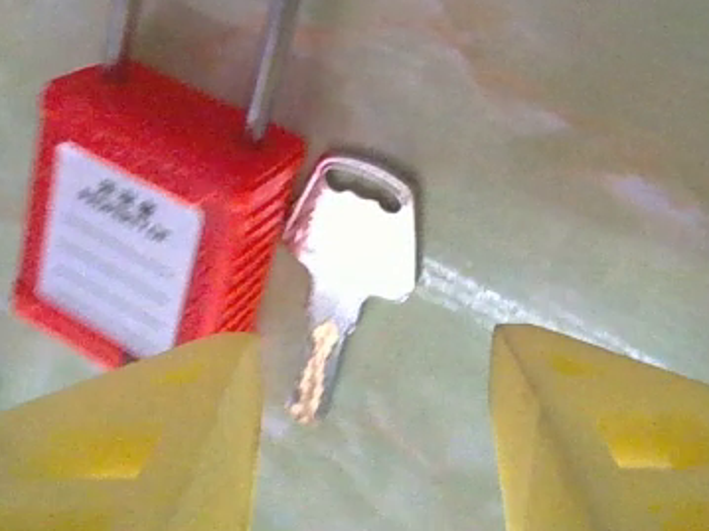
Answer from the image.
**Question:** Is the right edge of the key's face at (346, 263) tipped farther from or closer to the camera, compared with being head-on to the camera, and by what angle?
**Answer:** 26 degrees closer to the camera.

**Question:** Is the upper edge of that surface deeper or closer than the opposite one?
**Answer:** Closer.

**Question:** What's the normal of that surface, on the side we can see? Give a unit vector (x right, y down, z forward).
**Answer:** x=-0.38, y=0.45, z=-0.81

